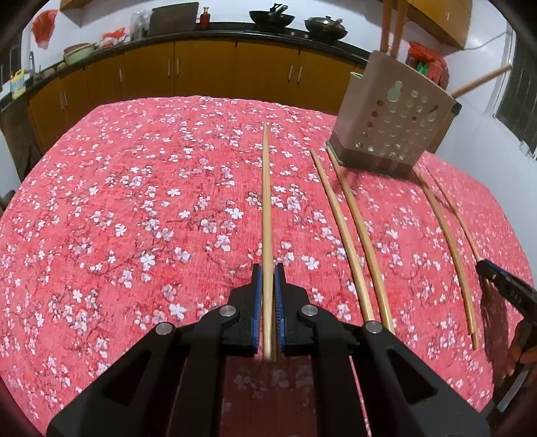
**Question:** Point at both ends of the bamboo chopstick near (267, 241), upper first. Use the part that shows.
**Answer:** (265, 121) and (269, 360)

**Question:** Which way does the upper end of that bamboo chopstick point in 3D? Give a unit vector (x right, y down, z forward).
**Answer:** x=-0.02, y=-0.75, z=0.66

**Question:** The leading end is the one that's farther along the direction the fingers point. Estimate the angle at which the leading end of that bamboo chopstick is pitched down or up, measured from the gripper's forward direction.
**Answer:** 33° up

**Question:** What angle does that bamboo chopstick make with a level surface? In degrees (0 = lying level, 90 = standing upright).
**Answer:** 2°

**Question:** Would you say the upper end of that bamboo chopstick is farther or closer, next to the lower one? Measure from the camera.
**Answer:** farther

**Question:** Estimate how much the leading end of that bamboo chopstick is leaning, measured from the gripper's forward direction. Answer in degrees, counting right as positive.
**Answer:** -1

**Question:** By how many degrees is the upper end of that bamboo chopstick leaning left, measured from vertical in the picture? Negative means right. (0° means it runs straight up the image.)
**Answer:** 1

